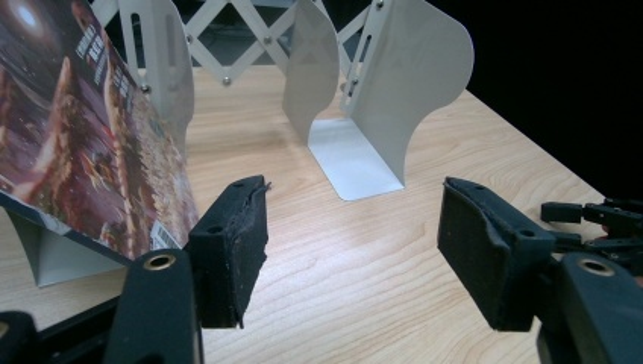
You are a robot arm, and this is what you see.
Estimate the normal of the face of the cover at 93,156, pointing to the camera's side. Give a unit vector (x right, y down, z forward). x=0.90, y=-0.43, z=0.04
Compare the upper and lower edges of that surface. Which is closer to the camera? lower
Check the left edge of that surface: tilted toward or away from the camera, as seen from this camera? toward
